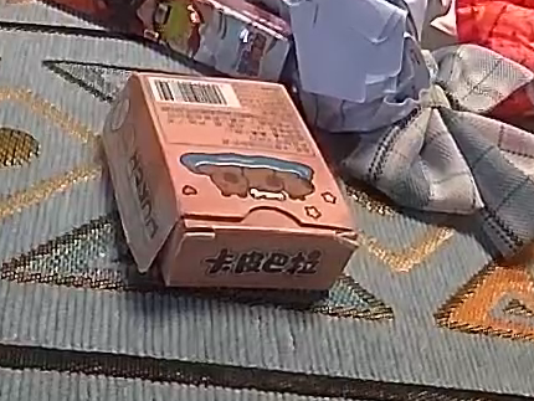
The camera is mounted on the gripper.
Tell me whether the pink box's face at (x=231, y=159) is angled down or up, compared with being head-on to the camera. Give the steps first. Normal (right, down, forward): x=0.30, y=-0.75, z=-0.59
Result: up
